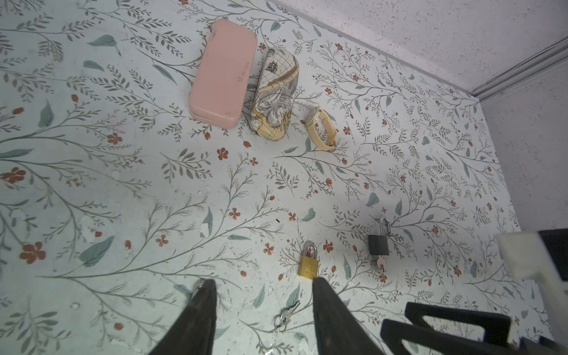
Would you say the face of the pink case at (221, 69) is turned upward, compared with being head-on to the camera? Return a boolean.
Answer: true
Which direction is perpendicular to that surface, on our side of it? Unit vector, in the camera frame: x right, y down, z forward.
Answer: x=0.37, y=-0.29, z=-0.88
